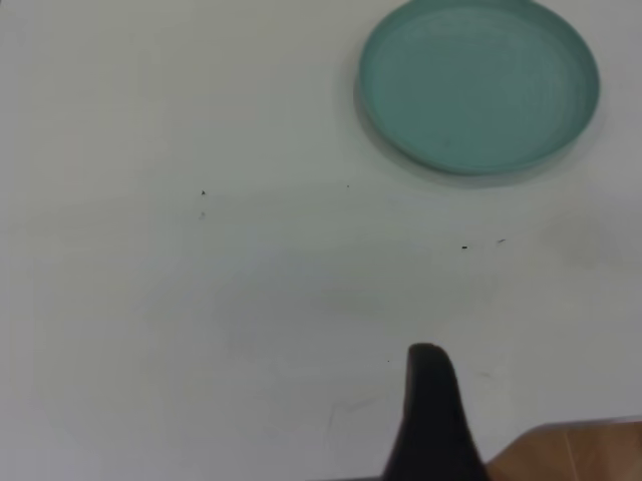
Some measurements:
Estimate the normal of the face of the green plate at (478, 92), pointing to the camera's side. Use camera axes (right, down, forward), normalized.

(-0.05, -0.42, -0.91)

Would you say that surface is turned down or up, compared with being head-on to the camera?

up

